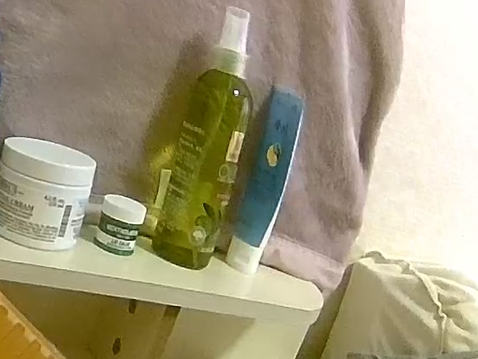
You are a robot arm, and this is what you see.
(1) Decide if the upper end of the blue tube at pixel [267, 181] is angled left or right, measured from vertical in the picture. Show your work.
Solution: Ends: upper [292, 90]; lower [236, 269]
Result: right
